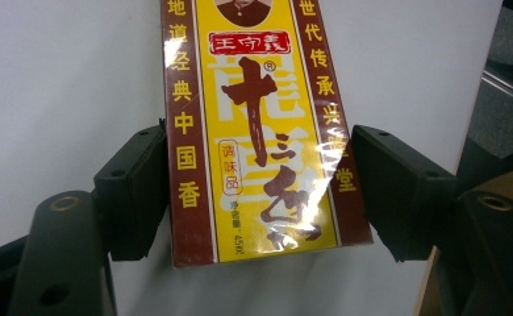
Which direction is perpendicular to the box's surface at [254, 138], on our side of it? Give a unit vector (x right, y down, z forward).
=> (0.16, -0.27, -0.95)
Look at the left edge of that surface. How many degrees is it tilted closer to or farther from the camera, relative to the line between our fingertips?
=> closer by 6°
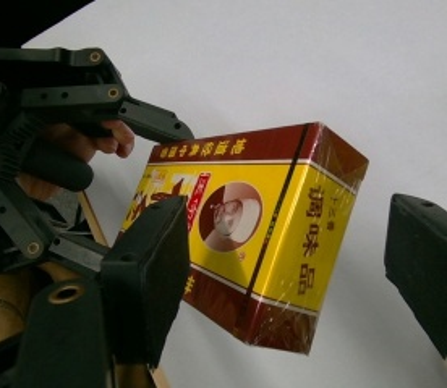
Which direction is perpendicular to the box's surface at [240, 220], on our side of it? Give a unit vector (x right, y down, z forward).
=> (-0.75, -0.29, -0.59)
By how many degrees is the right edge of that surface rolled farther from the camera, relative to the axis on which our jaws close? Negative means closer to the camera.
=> -44
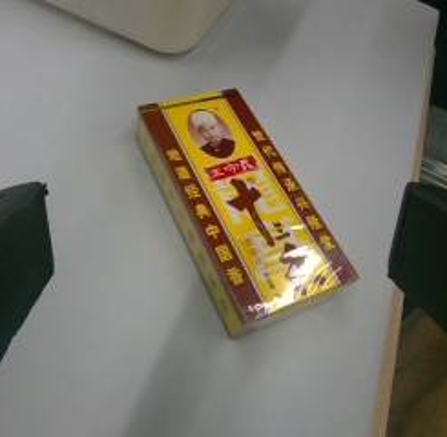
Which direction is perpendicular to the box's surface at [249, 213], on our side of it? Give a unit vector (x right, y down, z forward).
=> (0.24, -0.50, -0.83)
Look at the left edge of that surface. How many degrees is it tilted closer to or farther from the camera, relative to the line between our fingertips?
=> closer by 11°
